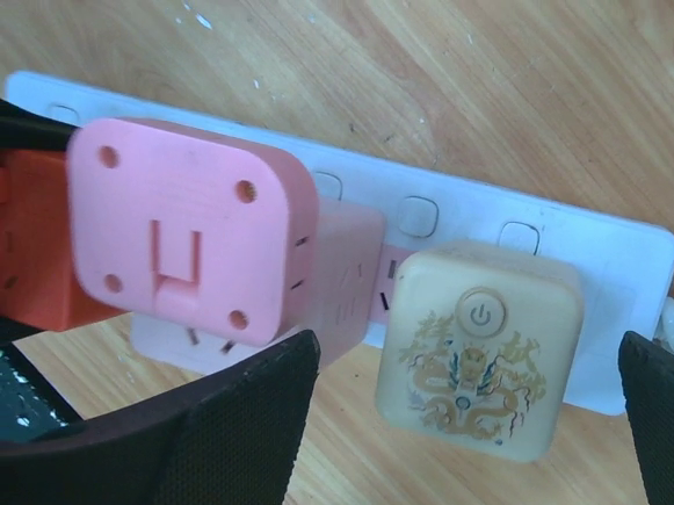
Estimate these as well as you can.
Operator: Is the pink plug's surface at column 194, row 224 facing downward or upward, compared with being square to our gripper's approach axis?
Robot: up
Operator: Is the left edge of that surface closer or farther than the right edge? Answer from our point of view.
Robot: farther
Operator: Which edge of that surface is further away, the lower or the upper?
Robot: lower
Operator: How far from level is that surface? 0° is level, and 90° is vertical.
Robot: 7 deg
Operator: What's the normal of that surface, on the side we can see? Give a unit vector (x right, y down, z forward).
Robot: (-0.46, 0.23, -0.86)
